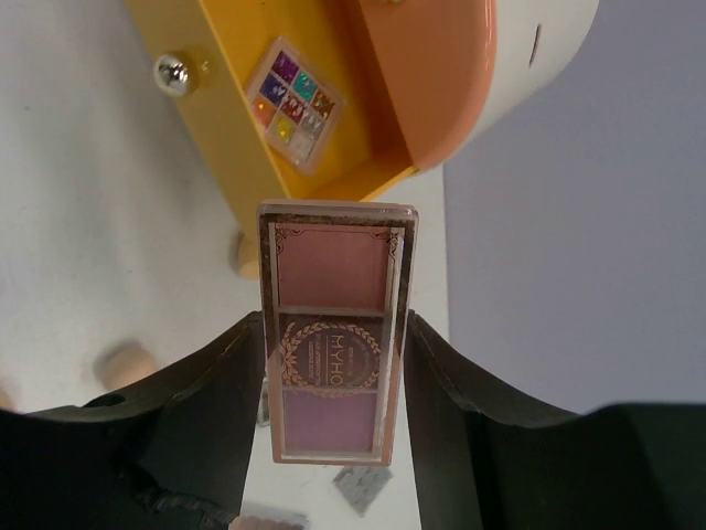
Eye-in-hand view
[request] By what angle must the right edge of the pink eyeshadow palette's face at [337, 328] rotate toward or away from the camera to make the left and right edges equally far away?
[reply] Turn it away from the camera by 5 degrees
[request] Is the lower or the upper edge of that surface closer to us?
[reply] Upper
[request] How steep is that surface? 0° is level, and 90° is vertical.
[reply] 46 degrees
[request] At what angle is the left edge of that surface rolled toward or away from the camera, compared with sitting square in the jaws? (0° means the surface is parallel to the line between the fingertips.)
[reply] Away by 2 degrees
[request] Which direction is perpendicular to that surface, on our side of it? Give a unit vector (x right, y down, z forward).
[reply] [-0.05, 0.43, -0.90]
